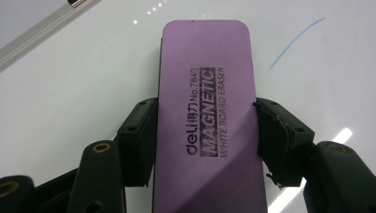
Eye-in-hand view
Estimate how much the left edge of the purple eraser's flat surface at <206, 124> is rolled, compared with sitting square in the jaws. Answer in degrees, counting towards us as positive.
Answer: -1
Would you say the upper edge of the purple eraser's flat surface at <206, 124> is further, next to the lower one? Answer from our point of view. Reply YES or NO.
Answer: YES
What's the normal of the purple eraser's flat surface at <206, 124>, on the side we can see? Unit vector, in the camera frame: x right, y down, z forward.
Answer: [-0.01, -0.30, -0.96]
